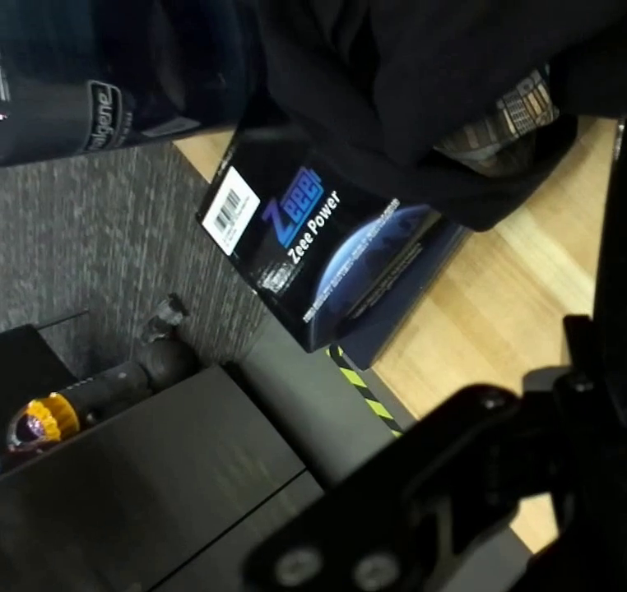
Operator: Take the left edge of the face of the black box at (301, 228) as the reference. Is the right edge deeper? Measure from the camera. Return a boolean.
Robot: false
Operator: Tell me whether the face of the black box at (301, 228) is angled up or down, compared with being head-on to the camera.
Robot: down
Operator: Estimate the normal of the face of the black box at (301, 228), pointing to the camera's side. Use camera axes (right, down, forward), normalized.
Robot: (-0.71, 0.33, -0.62)
